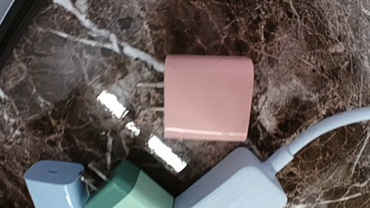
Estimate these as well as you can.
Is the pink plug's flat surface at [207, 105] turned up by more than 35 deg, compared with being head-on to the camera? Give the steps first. Normal (right, down, forward): [-0.02, 0.32, -0.95]
Result: no
